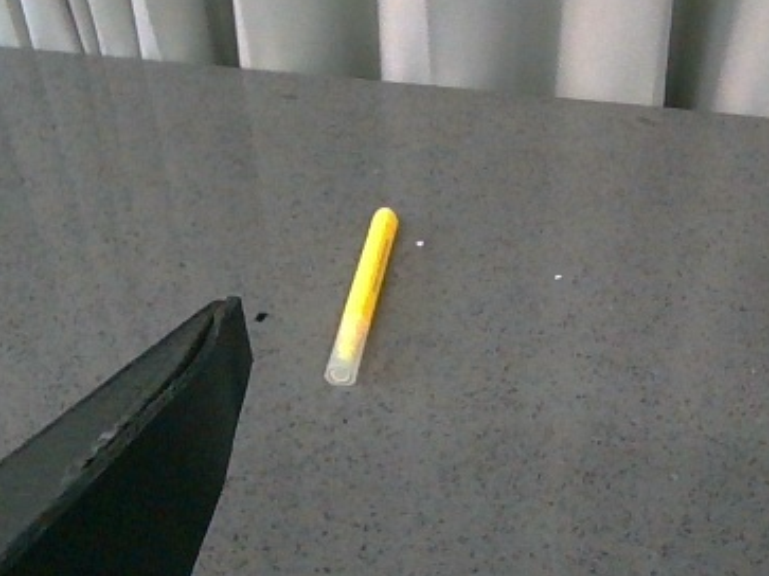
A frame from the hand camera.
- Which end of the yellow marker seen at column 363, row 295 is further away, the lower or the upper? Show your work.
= Ends: lower column 337, row 386; upper column 388, row 208
Axis, upper to lower (right, down, forward): (-0.18, 0.70, -0.69)
Result: The upper end.
